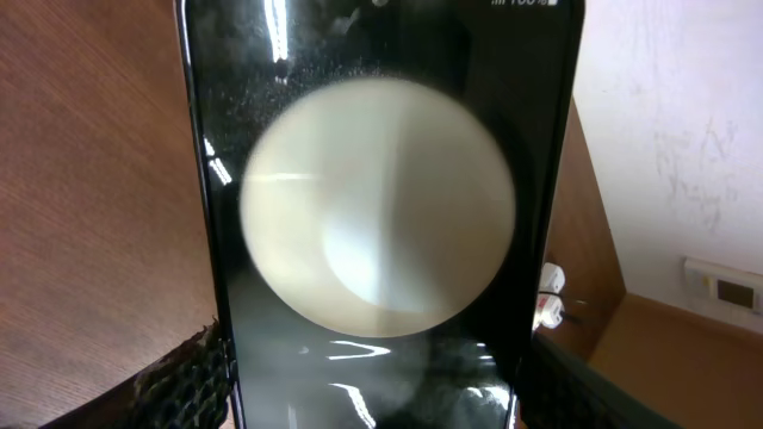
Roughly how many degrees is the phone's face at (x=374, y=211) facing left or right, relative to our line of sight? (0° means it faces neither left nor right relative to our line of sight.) right by 1°
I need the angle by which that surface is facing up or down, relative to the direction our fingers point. up by 11°
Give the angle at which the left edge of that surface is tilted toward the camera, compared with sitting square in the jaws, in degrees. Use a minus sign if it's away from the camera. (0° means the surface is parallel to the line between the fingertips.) 3
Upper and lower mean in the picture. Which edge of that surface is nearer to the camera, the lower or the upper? the upper edge
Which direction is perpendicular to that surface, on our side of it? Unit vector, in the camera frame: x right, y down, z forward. x=0.04, y=0.26, z=-0.96
